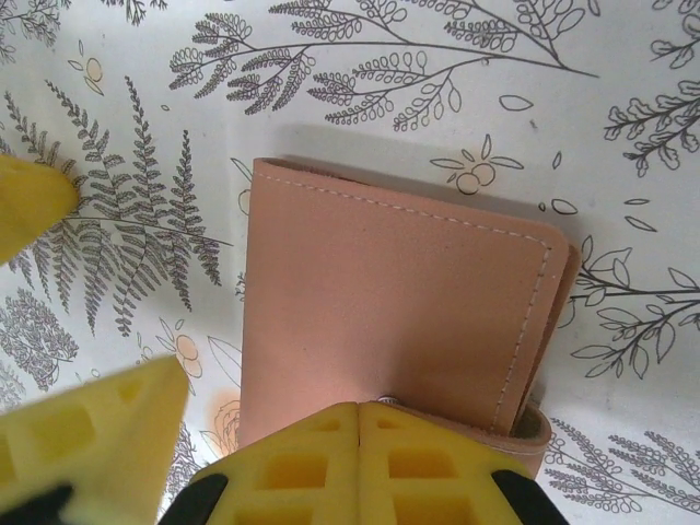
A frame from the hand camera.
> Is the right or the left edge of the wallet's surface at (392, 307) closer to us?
the right edge
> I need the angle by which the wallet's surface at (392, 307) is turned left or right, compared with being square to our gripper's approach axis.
left by 28 degrees
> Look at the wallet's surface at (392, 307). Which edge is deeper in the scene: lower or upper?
the lower edge
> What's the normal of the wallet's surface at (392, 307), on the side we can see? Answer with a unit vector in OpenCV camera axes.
x=-0.47, y=0.21, z=-0.86
